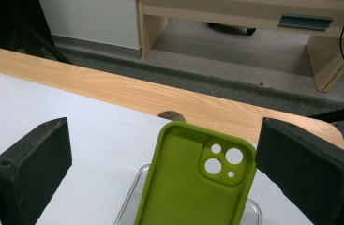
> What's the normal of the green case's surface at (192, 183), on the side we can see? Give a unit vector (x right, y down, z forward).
(-0.11, -0.04, -0.99)
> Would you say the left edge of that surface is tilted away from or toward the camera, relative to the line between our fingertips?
away
